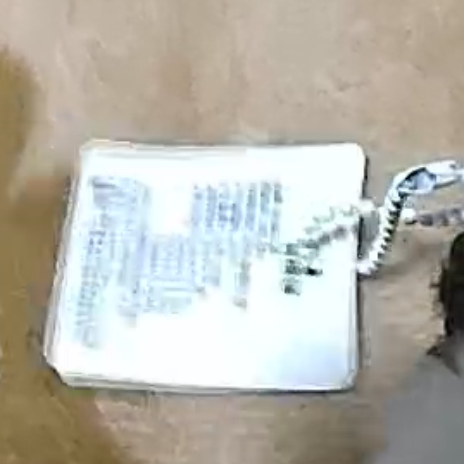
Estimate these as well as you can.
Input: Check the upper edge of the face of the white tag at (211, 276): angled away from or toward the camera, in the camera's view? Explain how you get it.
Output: Normal (right, down, forward): [-0.23, -0.36, -0.91]
Result: Away.
